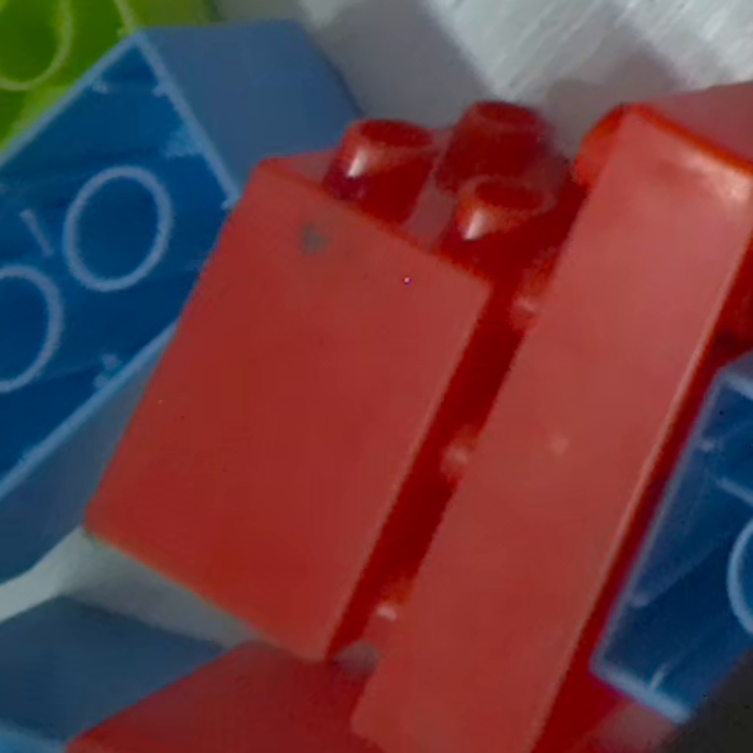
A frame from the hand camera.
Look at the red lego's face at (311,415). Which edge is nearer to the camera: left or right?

right

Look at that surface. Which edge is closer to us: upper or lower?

upper

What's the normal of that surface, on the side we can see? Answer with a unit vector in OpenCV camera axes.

[-0.68, 0.18, -0.71]

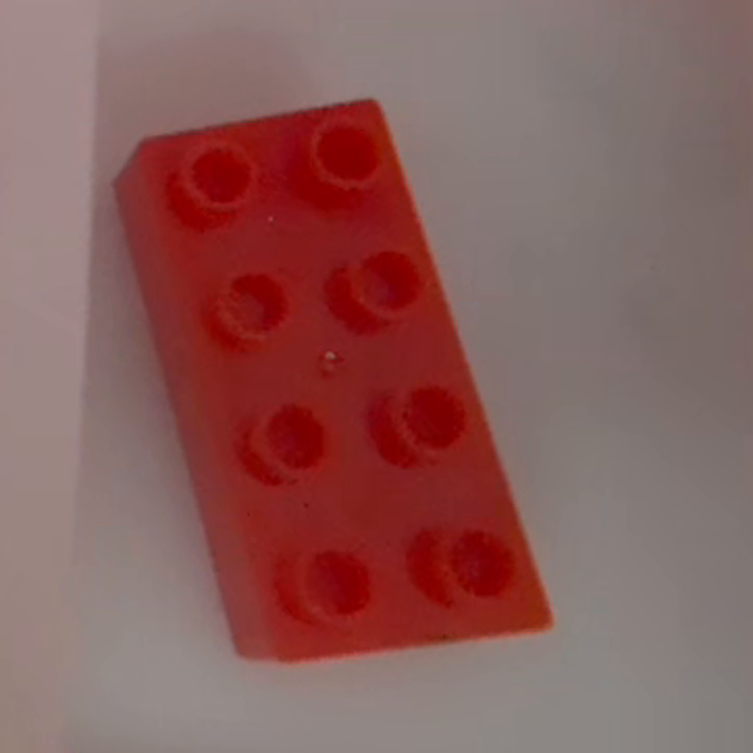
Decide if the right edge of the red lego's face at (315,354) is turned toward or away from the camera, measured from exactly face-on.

away

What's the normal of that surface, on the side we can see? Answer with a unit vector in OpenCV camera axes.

[0.29, -0.14, -0.95]

